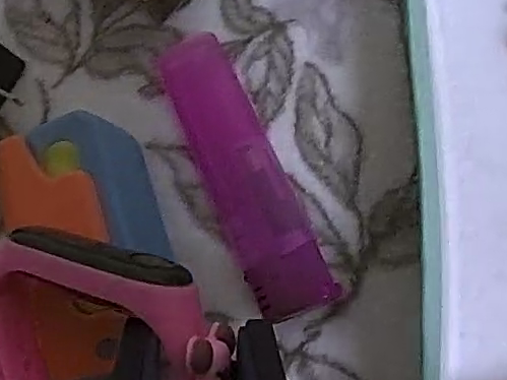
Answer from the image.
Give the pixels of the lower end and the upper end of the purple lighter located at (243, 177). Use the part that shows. (304, 316) and (181, 39)
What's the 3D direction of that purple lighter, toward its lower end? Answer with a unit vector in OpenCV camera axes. (0.39, 0.87, -0.32)
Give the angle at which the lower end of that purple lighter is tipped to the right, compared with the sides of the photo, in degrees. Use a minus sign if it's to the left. 24
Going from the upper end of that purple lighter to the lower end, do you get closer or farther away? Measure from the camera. Closer
